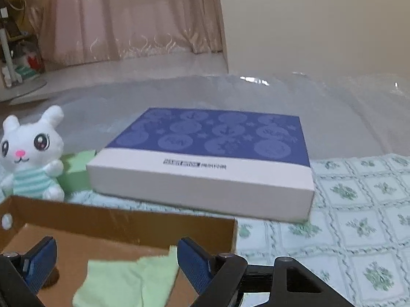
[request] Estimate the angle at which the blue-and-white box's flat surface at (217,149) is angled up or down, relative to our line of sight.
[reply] Up by 62°.
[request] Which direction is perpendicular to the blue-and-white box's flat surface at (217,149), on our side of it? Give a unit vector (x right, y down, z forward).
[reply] [-0.03, -0.88, -0.48]
